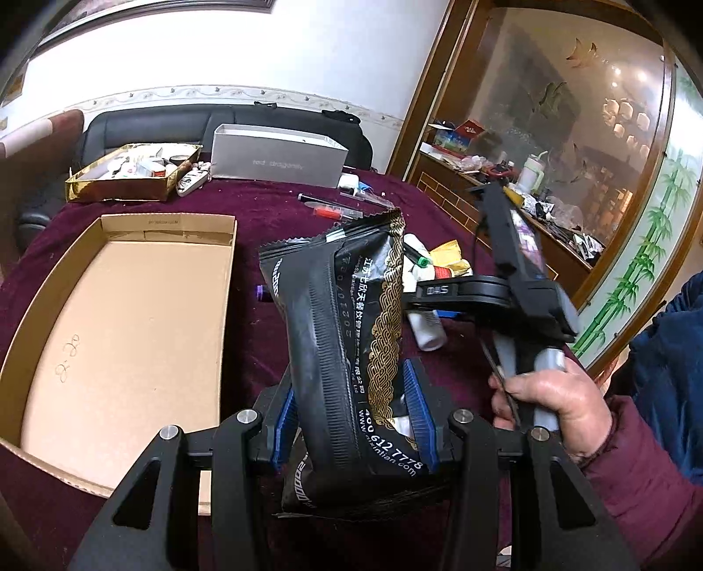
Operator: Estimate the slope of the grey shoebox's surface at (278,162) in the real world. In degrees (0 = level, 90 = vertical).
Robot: 90 deg
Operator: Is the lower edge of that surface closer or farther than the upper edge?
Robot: farther
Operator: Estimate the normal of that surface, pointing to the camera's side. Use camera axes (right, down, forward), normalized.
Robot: (0.33, 0.65, -0.68)
